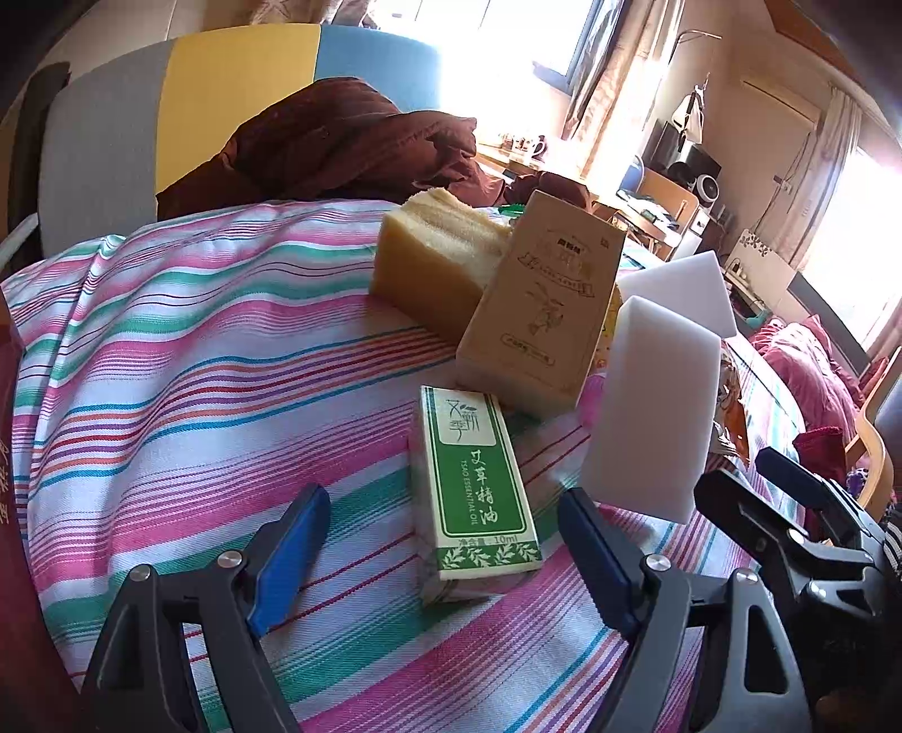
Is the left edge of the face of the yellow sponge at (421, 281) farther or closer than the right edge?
farther
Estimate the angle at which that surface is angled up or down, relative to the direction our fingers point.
22° down
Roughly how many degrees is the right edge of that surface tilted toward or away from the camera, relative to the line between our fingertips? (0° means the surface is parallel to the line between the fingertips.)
33° toward the camera
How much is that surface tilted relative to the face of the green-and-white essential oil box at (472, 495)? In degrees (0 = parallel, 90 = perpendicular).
90°
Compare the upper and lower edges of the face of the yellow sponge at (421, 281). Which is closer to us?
the upper edge
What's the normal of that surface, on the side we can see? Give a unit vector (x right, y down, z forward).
x=-0.52, y=0.46, z=-0.72
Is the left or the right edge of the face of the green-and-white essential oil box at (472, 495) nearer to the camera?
the left edge
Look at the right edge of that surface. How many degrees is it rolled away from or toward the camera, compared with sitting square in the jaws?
12° away from the camera
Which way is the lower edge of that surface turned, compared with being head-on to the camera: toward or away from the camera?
toward the camera
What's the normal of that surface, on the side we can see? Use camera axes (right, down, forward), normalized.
x=0.24, y=-0.73, z=-0.63
